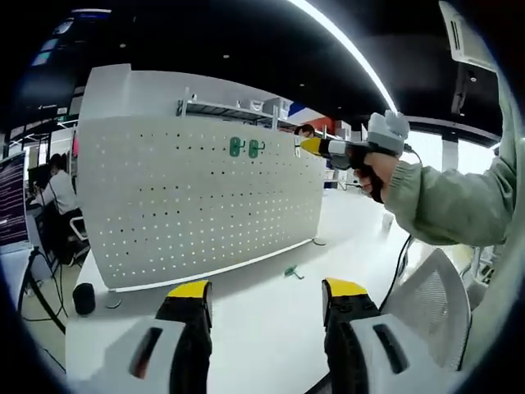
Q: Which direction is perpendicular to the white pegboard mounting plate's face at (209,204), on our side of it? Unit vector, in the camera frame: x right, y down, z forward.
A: x=0.60, y=0.21, z=-0.78
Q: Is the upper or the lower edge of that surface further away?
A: the lower edge
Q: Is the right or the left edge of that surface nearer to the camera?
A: the left edge
